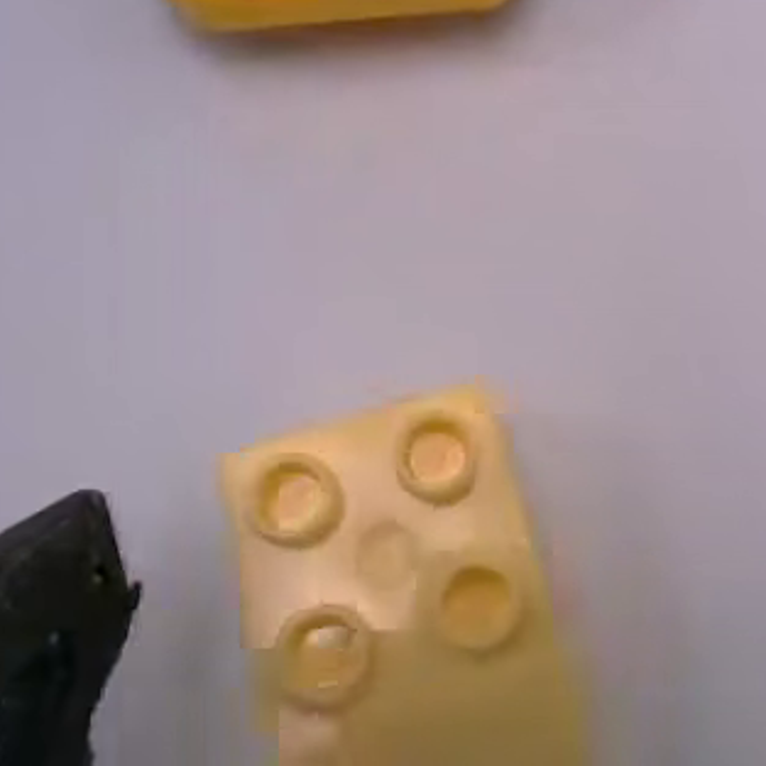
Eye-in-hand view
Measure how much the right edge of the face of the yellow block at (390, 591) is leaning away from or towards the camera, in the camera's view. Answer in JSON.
{"direction": "towards", "degrees": 1}
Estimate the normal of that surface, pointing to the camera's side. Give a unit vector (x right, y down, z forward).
(-0.03, -0.19, -0.98)
